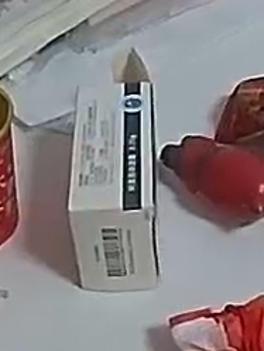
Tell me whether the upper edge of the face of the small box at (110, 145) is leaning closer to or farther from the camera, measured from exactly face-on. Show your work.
Normal (right, down, forward): (-0.07, -0.73, -0.68)
Result: Farther from the camera.
